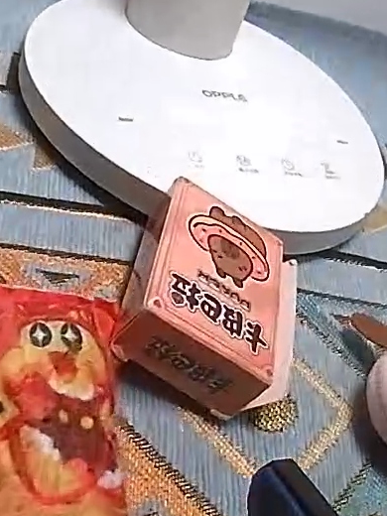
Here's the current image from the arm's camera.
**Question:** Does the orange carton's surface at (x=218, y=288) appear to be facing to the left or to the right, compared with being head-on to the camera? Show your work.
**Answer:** Normal (right, down, forward): (0.50, -0.62, -0.60)
Result: right

